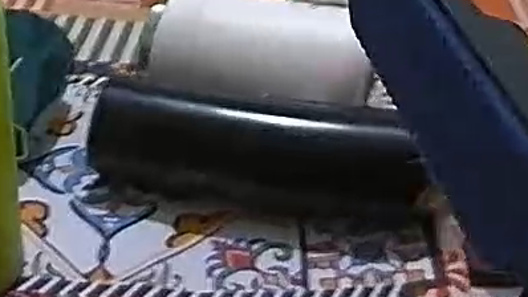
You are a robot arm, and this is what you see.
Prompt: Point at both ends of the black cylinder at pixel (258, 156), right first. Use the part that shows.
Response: (430, 171) and (87, 128)

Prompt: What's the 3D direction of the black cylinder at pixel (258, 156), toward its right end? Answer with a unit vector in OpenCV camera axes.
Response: x=0.98, y=0.16, z=-0.13

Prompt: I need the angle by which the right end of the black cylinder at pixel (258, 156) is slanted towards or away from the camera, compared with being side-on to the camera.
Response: 8° towards.

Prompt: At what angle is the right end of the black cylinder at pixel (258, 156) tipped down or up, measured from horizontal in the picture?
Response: 7° down.

